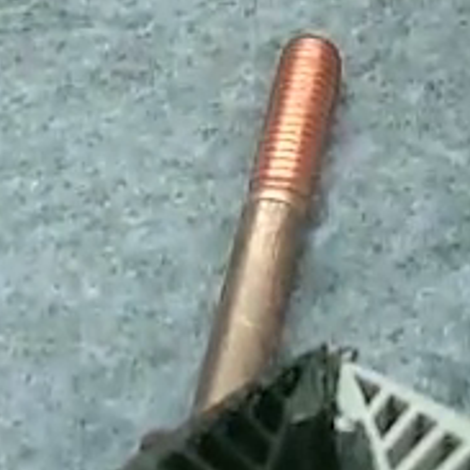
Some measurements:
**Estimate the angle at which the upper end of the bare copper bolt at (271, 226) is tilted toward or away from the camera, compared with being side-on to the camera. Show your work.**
Ends: upper (318, 36); lower (222, 419)
Axis, lower to upper (right, down, forward): x=0.23, y=-0.89, z=0.39
Result: 24 deg away

